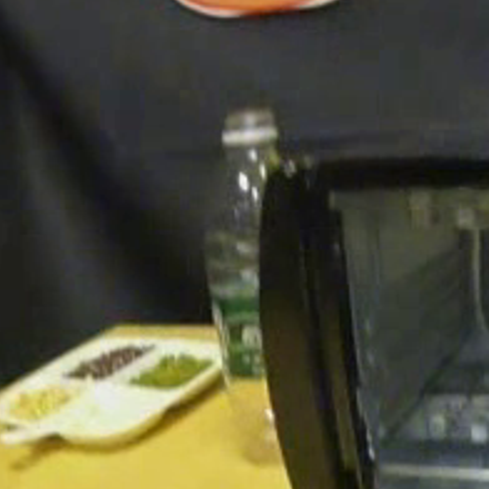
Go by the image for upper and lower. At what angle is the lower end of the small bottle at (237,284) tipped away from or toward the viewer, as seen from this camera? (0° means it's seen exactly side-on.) away from the viewer by 5°
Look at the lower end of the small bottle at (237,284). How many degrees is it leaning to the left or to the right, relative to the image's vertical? to the right by 2°
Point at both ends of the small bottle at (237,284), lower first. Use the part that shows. (252,459) and (242,108)
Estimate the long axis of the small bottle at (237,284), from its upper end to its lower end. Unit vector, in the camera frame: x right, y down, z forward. [0.04, 1.00, 0.04]
